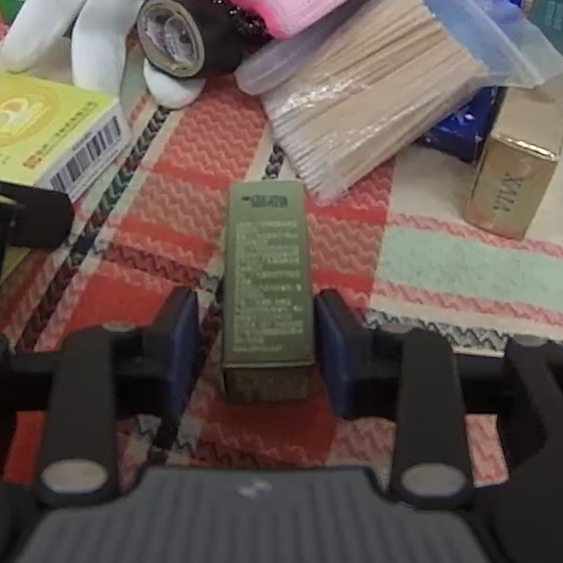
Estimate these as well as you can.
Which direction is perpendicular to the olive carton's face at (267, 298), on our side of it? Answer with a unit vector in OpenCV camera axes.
(-0.03, -0.56, -0.83)

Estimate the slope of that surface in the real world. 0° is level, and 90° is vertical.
0°

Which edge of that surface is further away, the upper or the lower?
upper

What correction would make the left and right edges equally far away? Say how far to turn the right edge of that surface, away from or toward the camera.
turn it 3° away from the camera

